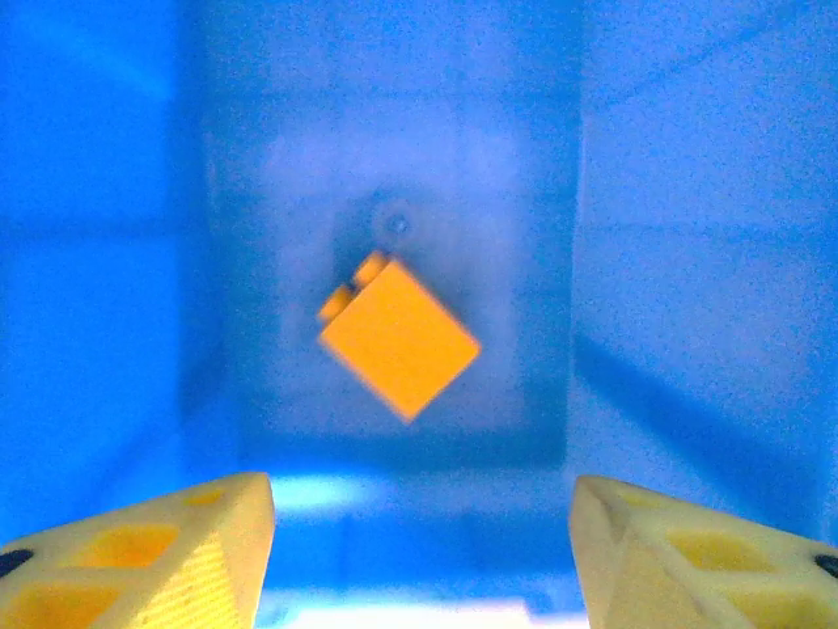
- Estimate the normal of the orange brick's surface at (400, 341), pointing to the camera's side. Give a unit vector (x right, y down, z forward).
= (0.11, 0.19, -0.98)
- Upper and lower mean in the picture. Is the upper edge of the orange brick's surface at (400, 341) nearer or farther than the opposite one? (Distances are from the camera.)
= Nearer
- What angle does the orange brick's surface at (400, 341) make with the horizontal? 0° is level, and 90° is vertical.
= 2°
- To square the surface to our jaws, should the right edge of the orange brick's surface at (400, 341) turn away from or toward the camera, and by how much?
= Turn it 6° toward the camera
